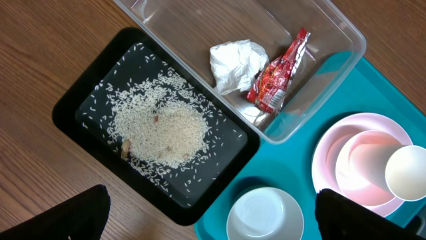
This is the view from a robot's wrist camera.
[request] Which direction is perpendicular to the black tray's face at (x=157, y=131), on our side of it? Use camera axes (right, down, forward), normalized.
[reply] [0.06, 0.04, -1.00]
